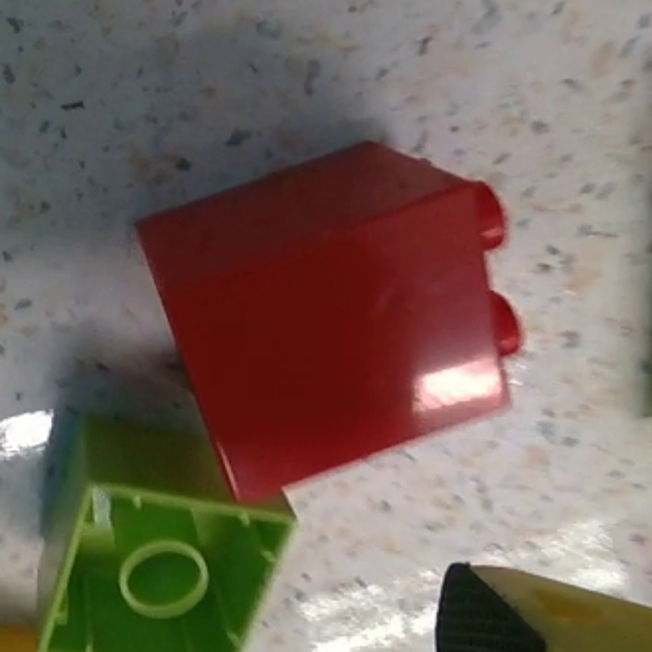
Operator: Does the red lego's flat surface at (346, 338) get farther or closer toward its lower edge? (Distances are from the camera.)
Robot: Farther.
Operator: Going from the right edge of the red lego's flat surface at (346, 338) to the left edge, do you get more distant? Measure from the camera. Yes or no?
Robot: No.
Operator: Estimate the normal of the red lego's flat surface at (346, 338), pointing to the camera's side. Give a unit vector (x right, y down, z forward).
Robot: x=0.31, y=0.36, z=-0.88
